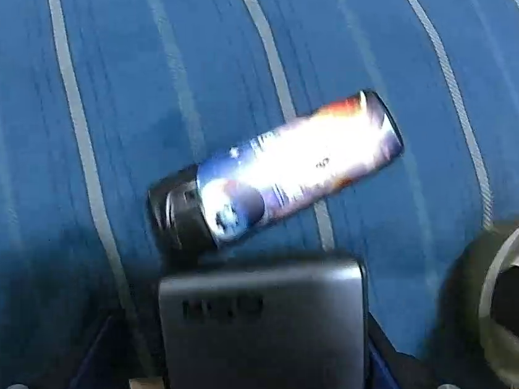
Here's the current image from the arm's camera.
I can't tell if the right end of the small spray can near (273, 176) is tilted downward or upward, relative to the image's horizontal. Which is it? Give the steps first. Ends: right (393, 120); left (153, 233)
Result: Up
